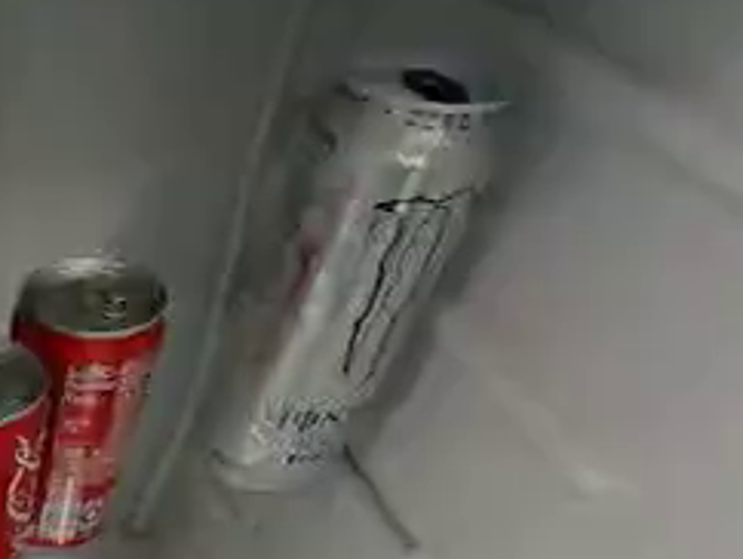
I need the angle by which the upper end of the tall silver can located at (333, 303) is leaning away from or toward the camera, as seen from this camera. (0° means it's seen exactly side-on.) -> toward by 25°
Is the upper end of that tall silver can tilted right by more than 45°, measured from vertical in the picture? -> no
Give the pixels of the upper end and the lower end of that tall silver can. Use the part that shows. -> (431, 65) and (251, 491)
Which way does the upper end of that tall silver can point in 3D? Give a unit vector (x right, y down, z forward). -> x=0.29, y=-0.88, z=-0.38
